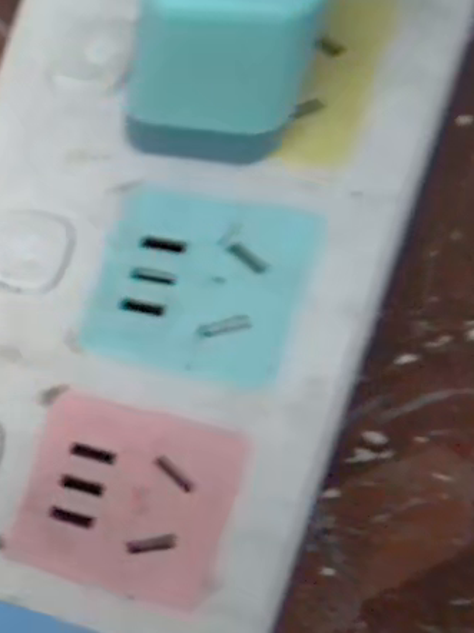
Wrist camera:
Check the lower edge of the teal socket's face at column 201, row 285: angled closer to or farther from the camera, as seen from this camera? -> Closer.
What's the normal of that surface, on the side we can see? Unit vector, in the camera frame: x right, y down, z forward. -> x=0.11, y=-0.34, z=-0.94
